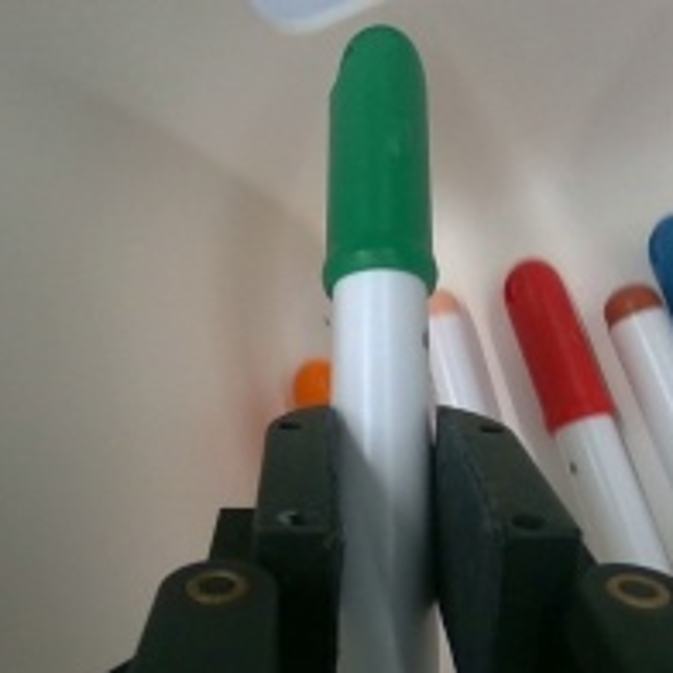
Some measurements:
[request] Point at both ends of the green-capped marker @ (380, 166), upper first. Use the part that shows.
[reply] (386, 25) and (375, 294)
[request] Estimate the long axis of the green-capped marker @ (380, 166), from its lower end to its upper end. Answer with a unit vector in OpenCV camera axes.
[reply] (0.05, -0.91, 0.41)
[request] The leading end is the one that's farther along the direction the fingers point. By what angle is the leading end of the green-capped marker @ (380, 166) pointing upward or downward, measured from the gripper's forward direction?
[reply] upward by 54 degrees
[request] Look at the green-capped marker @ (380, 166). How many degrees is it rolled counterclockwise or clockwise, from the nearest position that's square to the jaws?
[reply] clockwise by 4 degrees
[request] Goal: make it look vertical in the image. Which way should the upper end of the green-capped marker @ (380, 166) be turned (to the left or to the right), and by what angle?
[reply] turn it to the left by 2 degrees
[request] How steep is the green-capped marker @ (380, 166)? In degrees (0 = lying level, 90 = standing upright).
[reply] 4 degrees
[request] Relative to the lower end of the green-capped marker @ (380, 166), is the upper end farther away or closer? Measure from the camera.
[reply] farther away
